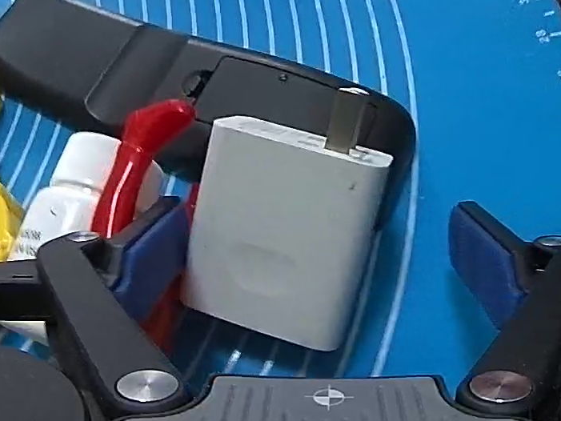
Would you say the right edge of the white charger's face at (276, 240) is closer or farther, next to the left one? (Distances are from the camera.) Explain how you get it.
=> Normal (right, down, forward): x=-0.22, y=0.12, z=-0.97
Result: closer
